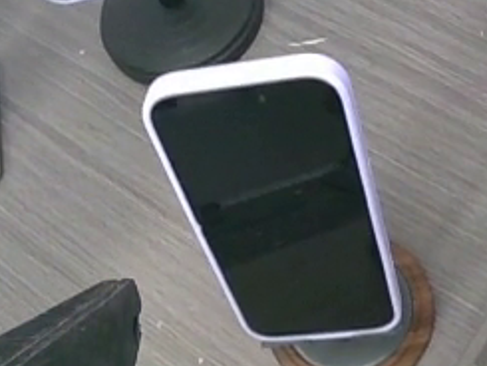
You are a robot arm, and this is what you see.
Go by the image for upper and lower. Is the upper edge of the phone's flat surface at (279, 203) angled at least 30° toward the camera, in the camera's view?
yep
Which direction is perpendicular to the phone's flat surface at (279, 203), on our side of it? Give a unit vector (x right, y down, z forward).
x=-0.11, y=0.69, z=-0.72
